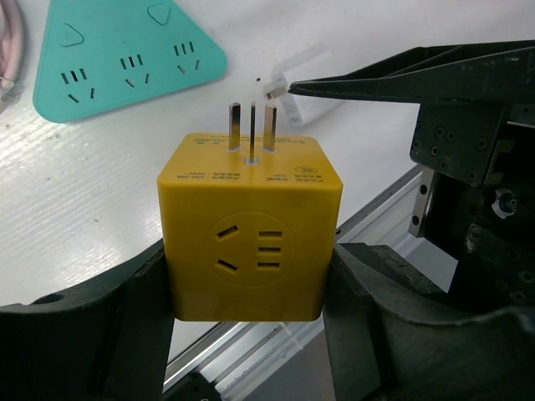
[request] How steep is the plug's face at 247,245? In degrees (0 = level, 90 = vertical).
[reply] 25°
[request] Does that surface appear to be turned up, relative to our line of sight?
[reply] No
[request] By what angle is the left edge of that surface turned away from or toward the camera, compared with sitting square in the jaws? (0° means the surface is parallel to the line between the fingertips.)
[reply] Toward the camera by 3°
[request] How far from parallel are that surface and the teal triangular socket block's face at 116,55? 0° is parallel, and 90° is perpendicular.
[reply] 24°
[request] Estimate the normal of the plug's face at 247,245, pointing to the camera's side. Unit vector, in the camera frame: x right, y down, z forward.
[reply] (0.04, 0.45, -0.89)
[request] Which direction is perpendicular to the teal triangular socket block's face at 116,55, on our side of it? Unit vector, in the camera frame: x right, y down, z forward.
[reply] (0.44, 0.37, -0.82)
